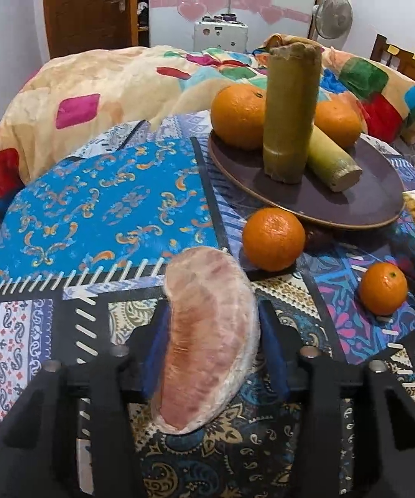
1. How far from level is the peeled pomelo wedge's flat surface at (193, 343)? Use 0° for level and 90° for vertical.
23 degrees
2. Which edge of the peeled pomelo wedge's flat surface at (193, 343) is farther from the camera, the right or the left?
Left
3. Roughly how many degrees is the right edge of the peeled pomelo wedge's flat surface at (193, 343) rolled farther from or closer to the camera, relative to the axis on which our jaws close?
Closer by 22 degrees
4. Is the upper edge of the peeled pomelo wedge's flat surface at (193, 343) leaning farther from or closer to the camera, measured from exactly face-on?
Farther
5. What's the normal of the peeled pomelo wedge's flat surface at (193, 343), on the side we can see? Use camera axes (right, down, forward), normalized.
(-0.38, -0.56, -0.74)
